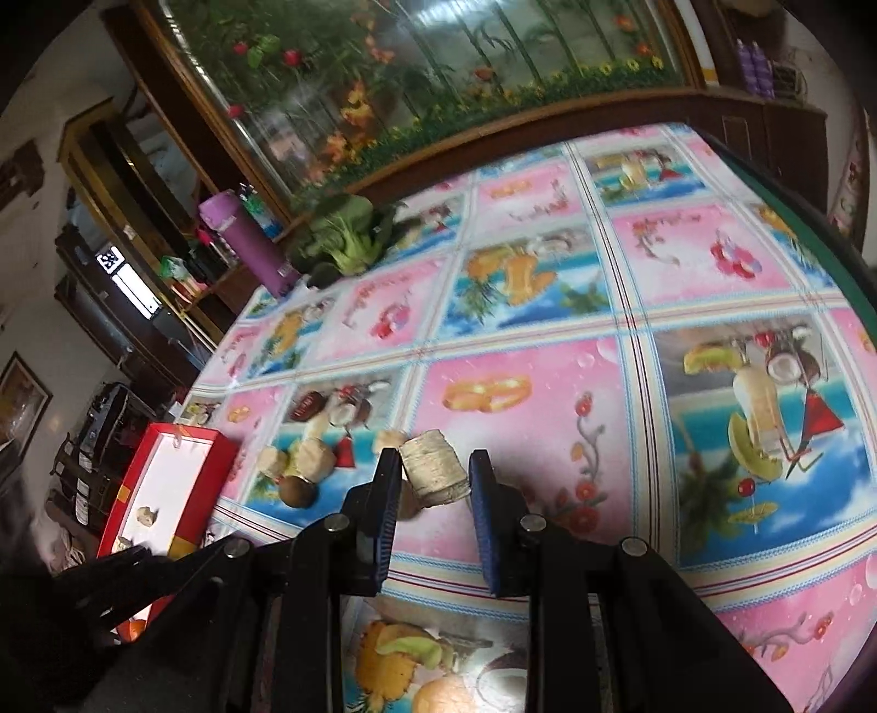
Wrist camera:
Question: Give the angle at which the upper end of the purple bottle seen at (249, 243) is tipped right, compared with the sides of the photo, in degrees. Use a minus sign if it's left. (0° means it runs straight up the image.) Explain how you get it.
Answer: Ends: upper (211, 194); lower (289, 290)
Result: -39

